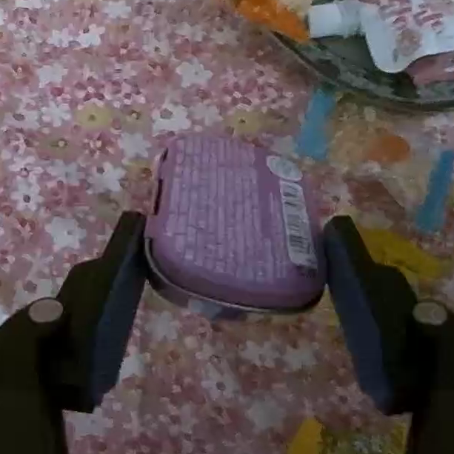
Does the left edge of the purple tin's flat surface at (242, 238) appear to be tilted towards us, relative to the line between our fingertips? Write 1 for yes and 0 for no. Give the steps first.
Normal (right, down, forward): (0.18, -0.49, -0.85)
Line between the fingertips: (1.00, 0.00, 0.00)
Result: 1

